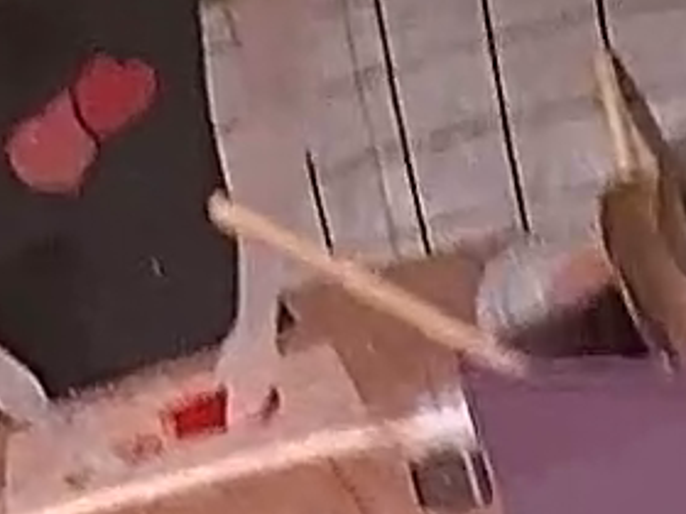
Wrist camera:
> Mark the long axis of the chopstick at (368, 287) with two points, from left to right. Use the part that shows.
(206, 202) and (530, 377)
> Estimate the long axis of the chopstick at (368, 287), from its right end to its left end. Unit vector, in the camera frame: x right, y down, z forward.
(-0.85, -0.49, 0.20)
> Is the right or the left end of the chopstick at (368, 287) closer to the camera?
right
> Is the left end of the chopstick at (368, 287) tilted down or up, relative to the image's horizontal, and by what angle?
28° up
